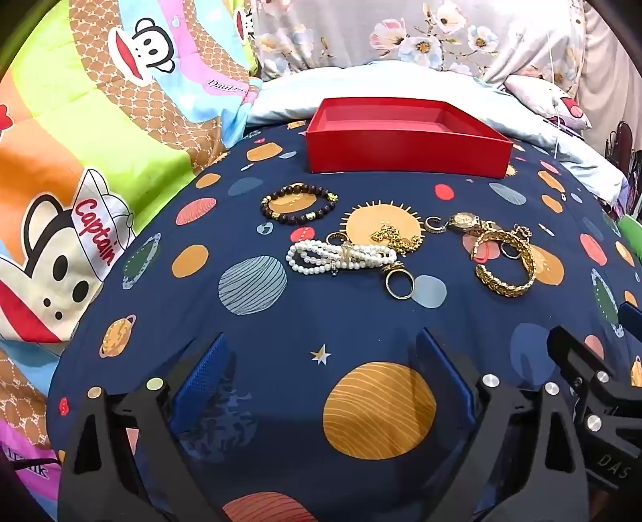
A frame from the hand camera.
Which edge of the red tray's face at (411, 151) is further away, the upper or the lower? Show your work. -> Normal (right, down, forward): [-0.09, 0.73, -0.68]
Result: The lower edge.
